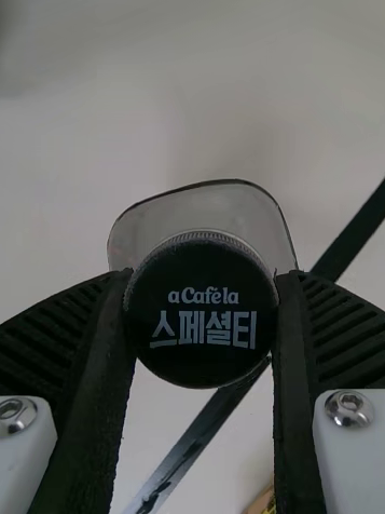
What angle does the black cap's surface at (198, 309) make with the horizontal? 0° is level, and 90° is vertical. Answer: 9°
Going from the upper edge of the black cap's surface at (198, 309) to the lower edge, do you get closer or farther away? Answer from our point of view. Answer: farther away
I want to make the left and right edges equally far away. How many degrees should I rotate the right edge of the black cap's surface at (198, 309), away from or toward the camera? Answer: turn it 6° away from the camera
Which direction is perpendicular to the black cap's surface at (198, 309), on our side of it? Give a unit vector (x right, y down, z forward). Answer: (-0.11, 0.12, -0.99)
